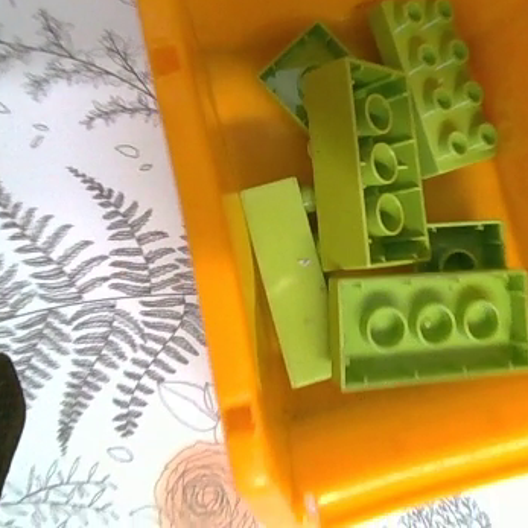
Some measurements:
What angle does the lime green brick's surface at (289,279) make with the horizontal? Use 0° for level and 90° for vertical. 1°
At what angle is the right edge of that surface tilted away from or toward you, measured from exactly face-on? 2° away
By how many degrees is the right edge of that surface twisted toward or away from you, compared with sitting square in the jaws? 4° away
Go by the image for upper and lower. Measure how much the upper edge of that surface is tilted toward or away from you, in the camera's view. 4° toward
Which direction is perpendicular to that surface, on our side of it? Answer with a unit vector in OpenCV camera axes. (0.00, 0.05, -1.00)
